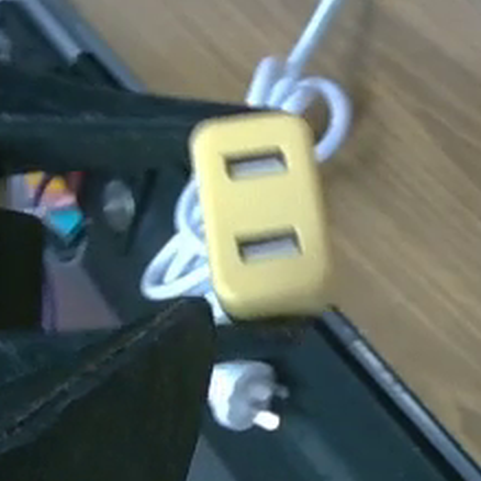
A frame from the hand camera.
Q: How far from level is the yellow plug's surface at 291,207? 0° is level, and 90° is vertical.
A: 55 degrees
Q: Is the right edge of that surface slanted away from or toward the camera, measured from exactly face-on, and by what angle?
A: 1 degree toward
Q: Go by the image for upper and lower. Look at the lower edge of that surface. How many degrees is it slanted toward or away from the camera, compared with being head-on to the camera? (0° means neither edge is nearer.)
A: 12 degrees toward
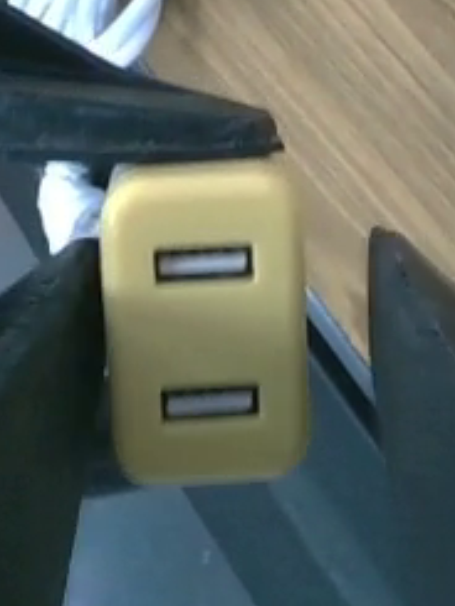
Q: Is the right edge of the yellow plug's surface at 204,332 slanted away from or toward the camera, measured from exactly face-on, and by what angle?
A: 1 degree away
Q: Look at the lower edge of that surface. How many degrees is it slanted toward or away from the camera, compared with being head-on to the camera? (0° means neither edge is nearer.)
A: 18 degrees away
